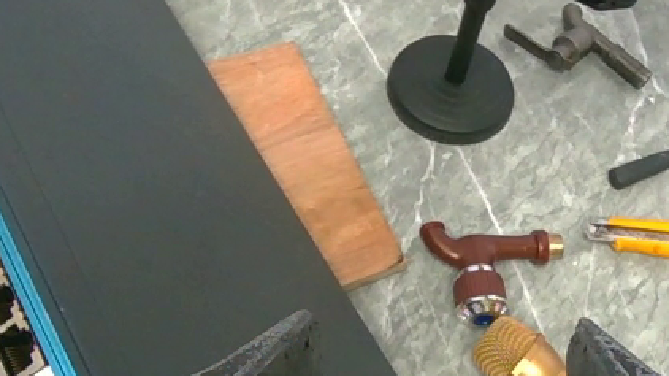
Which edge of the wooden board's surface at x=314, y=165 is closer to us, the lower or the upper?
The lower edge.
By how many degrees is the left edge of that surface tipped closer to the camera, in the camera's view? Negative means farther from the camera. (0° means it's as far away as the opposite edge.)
2
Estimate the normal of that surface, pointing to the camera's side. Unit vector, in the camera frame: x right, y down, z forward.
(0.05, -0.52, -0.85)
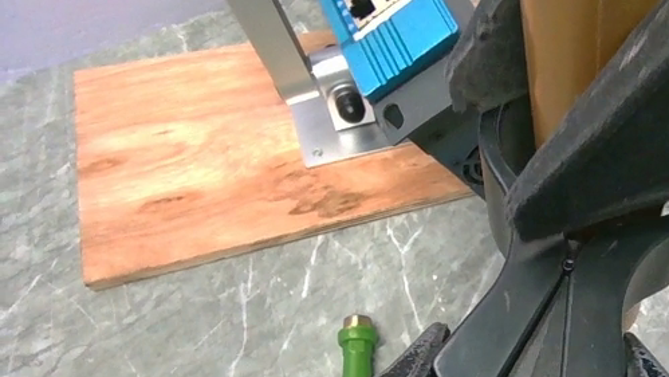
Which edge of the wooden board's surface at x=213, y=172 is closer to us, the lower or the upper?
The lower edge.
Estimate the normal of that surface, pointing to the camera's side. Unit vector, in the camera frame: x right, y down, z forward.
(-0.20, -0.57, -0.80)
